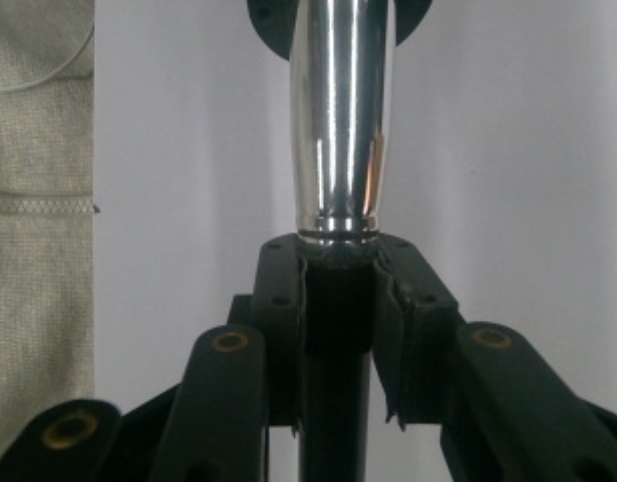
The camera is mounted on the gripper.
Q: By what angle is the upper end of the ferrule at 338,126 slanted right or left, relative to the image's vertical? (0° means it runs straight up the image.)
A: Right by 2 degrees
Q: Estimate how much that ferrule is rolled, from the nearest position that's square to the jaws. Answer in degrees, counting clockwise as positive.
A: 0
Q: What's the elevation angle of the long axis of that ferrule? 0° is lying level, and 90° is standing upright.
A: 24 degrees
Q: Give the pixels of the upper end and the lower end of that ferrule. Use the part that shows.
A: 342,0 and 334,237
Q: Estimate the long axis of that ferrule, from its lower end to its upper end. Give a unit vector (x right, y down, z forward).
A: (0.01, -0.94, -0.35)
